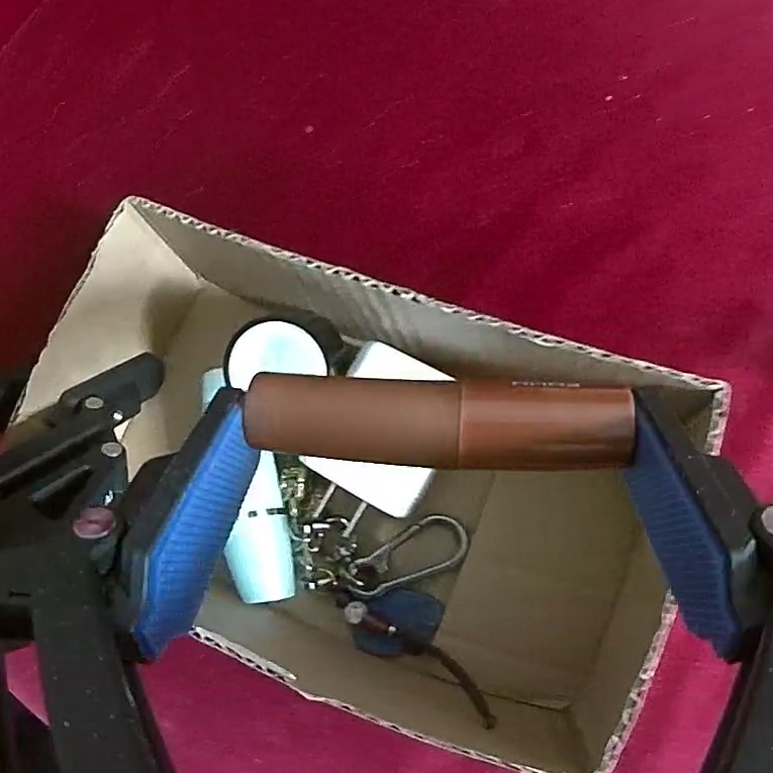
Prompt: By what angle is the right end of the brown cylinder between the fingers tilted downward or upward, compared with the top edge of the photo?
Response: Downward by 3°

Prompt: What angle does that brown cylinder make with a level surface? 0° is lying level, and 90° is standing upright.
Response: 5°

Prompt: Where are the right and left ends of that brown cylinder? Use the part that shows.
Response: (637,429) and (242,407)

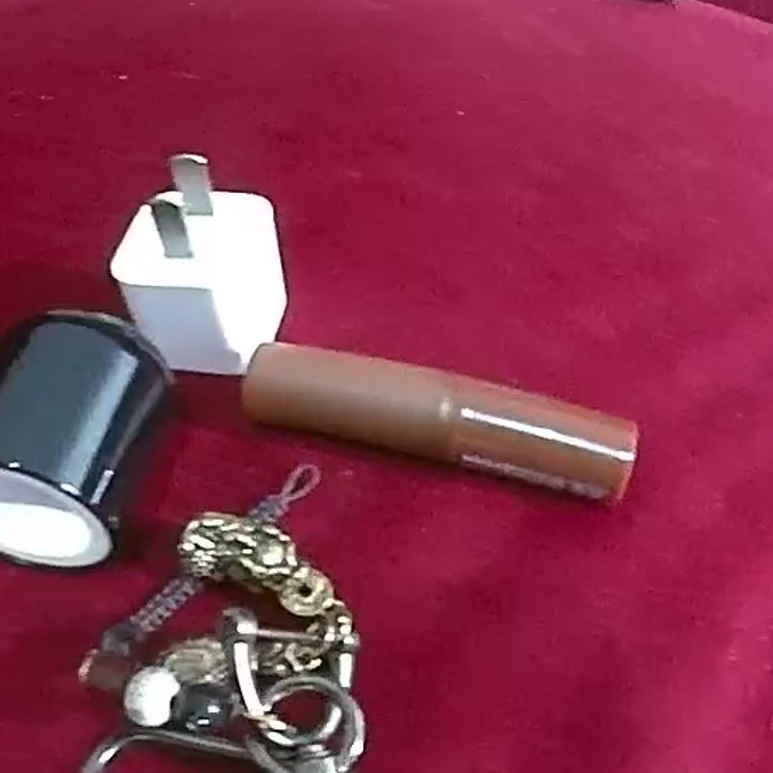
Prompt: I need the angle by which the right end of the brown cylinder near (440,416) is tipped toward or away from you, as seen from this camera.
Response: Toward me by 5°

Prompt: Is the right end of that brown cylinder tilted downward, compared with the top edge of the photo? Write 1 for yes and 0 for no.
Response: 1

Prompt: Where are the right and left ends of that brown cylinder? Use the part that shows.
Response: (632,470) and (245,376)

